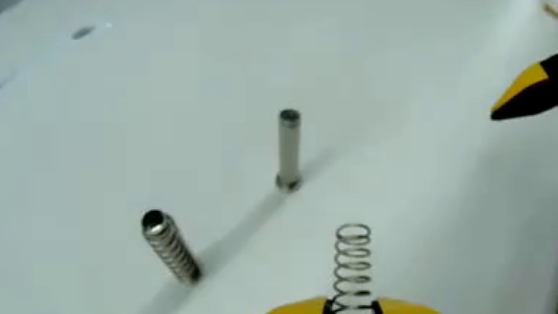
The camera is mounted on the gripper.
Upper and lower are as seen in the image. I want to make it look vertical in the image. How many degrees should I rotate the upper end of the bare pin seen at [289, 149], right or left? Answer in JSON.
{"turn": "left", "degrees": 1}

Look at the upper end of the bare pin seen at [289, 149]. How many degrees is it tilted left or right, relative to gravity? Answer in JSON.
{"direction": "none", "degrees": 0}

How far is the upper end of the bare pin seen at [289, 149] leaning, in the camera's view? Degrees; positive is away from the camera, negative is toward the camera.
-49

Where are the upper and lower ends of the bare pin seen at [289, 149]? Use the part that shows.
[290, 109] and [288, 189]

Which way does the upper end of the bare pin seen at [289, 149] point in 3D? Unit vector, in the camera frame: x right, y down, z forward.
[-0.01, -0.65, -0.76]

